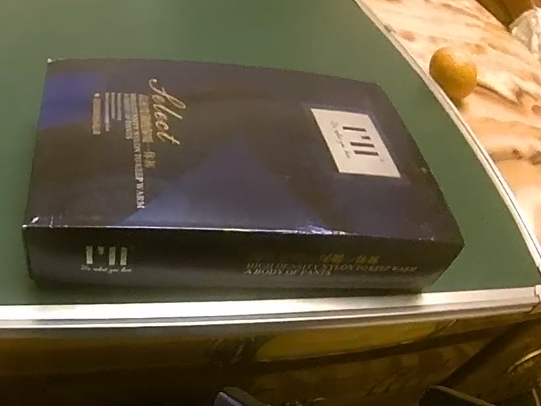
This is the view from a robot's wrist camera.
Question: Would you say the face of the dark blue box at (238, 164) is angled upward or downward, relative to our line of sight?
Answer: up

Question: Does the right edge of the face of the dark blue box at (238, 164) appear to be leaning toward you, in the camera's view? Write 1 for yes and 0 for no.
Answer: 0

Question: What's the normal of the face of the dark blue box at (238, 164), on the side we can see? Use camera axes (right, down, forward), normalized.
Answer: (0.27, -0.66, -0.69)

